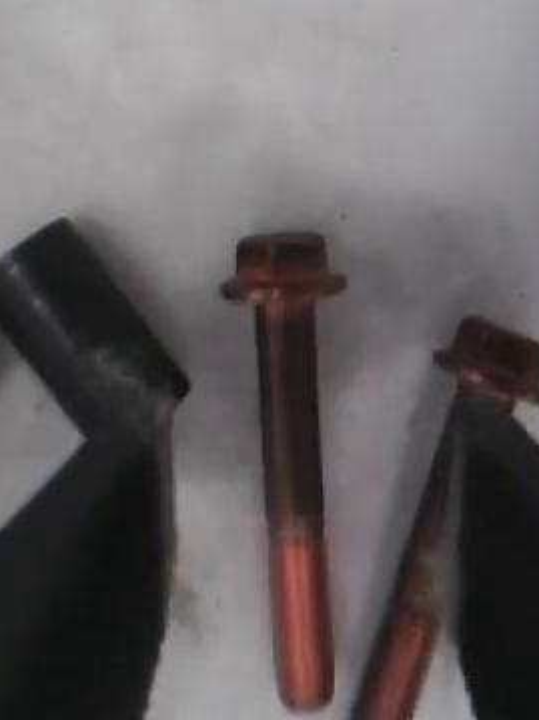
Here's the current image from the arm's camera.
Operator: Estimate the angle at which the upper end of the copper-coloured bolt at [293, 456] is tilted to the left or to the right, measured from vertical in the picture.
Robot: 4 deg left
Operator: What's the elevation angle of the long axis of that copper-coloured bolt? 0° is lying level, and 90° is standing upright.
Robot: 5 deg
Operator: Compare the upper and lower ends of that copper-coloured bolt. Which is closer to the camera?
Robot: Upper
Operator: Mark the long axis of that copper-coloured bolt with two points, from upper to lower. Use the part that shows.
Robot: [278, 232] and [309, 711]
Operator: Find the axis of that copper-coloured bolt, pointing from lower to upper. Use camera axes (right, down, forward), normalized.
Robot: [-0.07, -0.98, -0.20]
